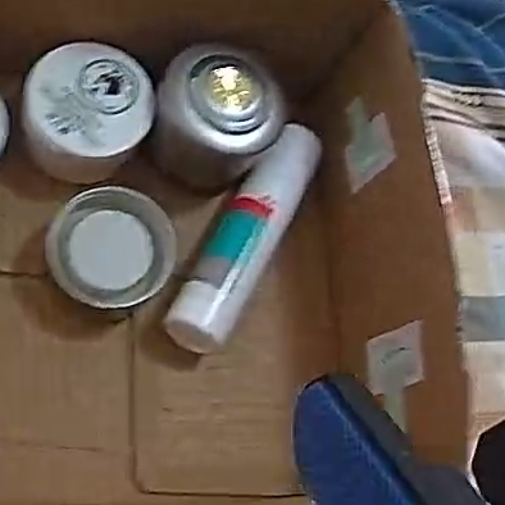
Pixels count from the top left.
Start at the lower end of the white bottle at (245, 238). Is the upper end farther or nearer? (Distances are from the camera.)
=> farther
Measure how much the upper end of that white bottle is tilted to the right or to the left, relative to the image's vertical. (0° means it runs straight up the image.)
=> right by 28 deg
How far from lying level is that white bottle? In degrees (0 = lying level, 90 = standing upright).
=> 2 deg
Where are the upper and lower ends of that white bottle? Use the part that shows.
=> (303, 125) and (184, 348)
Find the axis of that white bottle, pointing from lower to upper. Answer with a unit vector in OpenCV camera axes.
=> (0.42, -0.79, 0.43)
